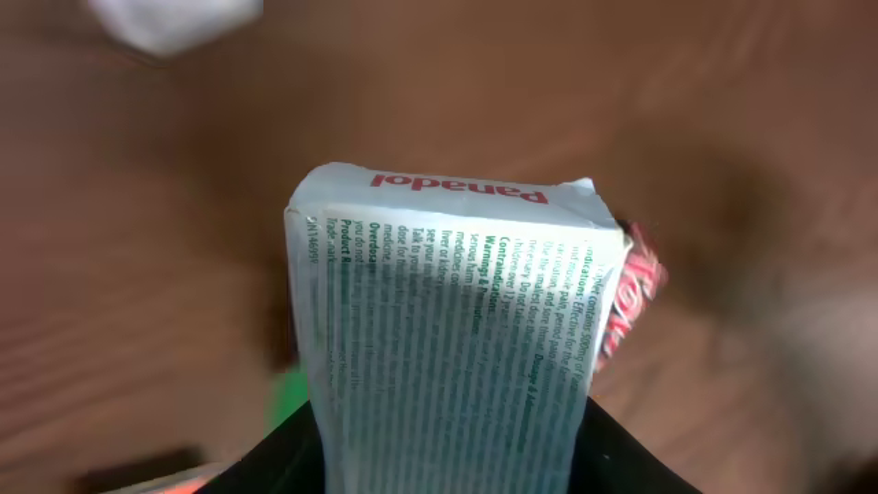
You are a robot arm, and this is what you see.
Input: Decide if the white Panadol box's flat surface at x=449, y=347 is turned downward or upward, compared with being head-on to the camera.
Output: Down
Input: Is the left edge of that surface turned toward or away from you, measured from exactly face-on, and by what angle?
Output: Away by 2 degrees
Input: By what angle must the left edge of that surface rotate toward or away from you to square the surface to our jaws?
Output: Turn it toward me by 2 degrees
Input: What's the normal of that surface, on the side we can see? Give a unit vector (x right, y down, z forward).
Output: [-0.05, 0.30, -0.95]
